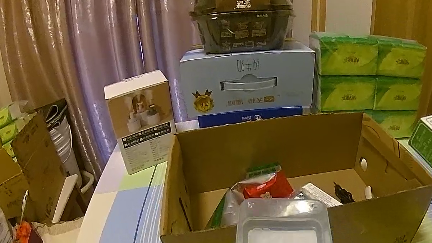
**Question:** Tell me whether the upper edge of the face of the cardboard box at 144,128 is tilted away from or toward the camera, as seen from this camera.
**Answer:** Toward the camera

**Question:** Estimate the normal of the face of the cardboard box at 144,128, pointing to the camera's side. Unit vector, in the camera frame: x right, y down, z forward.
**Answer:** (0.38, 0.36, -0.85)

